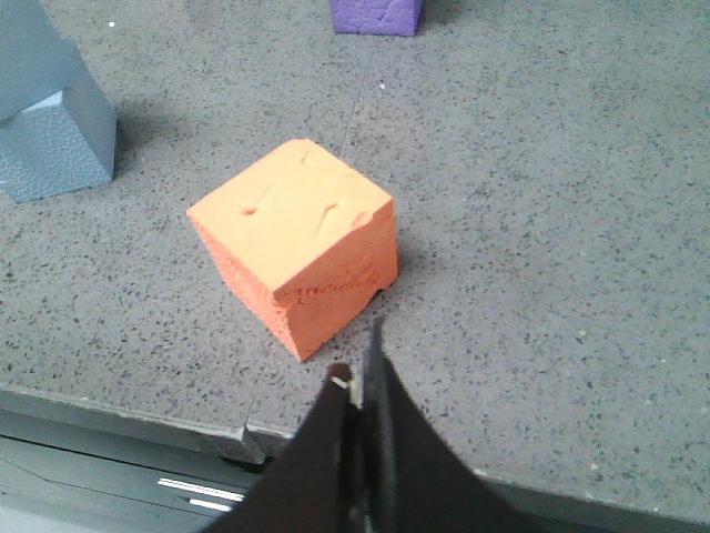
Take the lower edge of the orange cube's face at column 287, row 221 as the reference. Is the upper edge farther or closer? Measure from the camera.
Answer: farther
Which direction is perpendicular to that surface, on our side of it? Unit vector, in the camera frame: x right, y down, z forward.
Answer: [-0.09, -0.58, -0.81]
